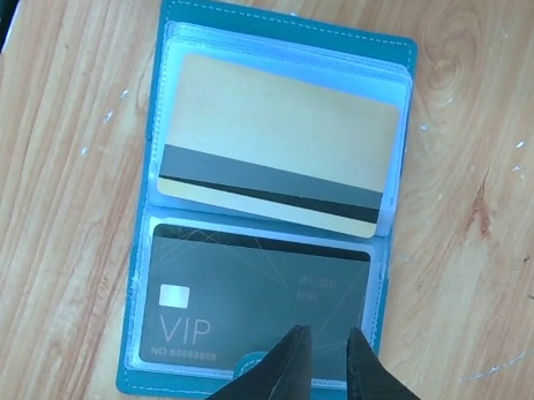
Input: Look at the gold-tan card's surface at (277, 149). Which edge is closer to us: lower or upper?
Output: Lower
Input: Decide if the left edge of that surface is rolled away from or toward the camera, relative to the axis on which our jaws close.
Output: Toward
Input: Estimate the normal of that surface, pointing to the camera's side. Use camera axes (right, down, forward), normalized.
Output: [0.00, -0.09, -1.00]
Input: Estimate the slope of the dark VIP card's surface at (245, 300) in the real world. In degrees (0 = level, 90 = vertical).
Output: 1 degree
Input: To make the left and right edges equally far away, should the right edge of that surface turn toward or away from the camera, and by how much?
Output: Turn it 2 degrees away from the camera
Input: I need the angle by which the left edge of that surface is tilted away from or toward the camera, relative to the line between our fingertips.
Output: 9 degrees toward
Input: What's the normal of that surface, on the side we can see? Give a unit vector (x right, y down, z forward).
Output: [0.00, -0.09, -1.00]
